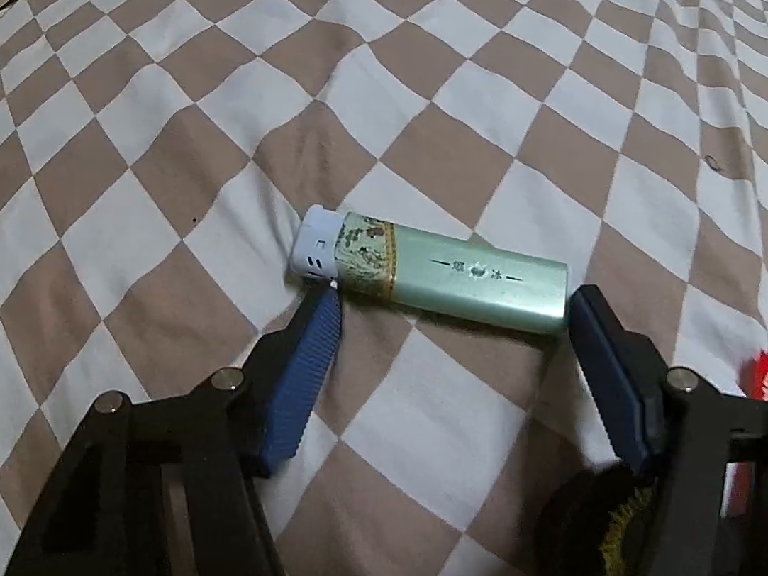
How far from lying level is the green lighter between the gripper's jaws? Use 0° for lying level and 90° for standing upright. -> 0 degrees
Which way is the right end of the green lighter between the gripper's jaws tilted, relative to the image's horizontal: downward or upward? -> down
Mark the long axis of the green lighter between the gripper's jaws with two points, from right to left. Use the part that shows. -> (569,306) and (294,236)
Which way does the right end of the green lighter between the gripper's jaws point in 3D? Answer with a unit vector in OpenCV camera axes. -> (0.96, 0.26, -0.07)
